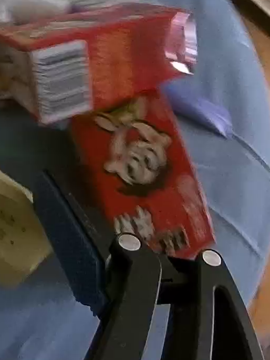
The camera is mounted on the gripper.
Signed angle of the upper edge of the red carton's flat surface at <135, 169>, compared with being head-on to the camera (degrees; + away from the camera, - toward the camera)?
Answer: -3
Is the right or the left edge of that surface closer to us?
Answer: left
